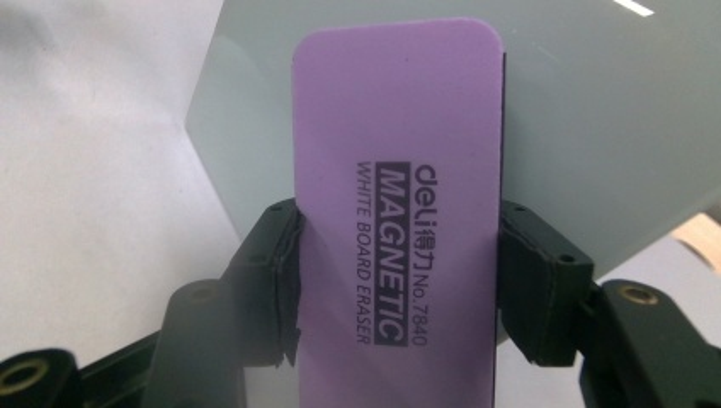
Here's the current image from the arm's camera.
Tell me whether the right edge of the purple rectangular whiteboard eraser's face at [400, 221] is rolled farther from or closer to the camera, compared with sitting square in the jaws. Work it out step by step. Normal (right, down, forward): (-0.22, 0.03, -0.98)
Line between the fingertips: (1.00, 0.01, 0.01)
Result: closer
